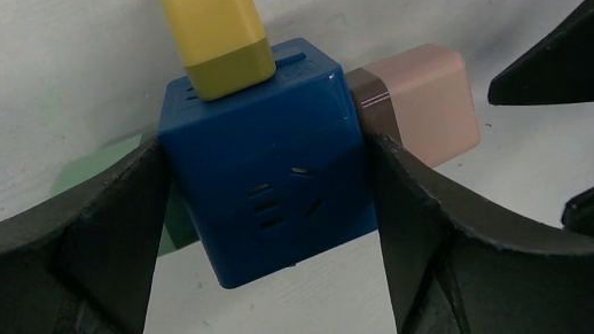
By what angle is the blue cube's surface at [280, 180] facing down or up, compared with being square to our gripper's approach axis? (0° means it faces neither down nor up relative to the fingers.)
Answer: Up by 35°
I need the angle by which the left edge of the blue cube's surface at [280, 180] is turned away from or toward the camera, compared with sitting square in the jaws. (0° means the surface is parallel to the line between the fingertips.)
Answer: Toward by 11°
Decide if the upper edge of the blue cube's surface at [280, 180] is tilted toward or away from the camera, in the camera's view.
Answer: Toward
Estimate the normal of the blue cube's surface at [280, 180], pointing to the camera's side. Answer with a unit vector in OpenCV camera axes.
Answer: (0.21, 0.44, -0.88)
